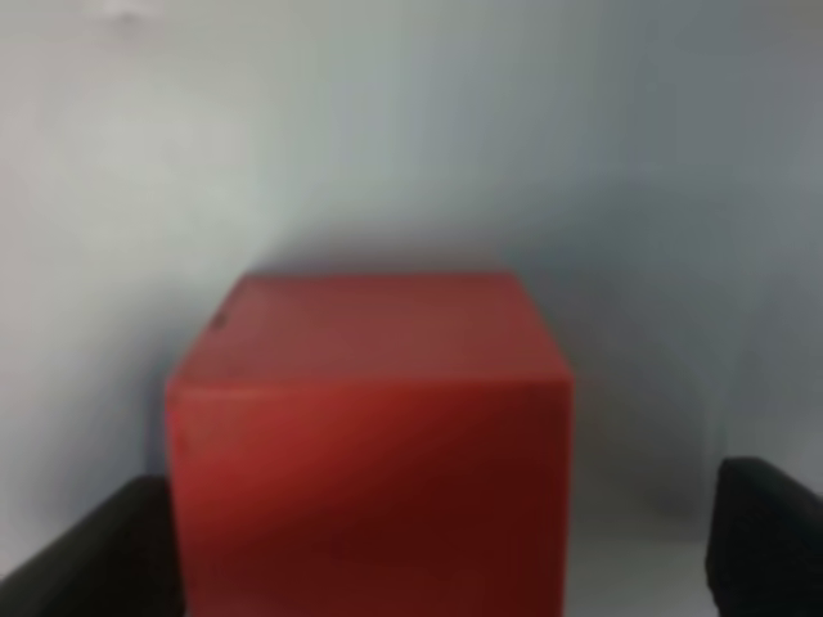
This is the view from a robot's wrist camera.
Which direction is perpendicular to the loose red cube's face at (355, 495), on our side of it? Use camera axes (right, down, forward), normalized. [0.01, 0.27, -0.96]
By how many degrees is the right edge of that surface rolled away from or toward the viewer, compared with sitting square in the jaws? 0 degrees
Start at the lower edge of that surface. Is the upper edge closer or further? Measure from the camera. Closer
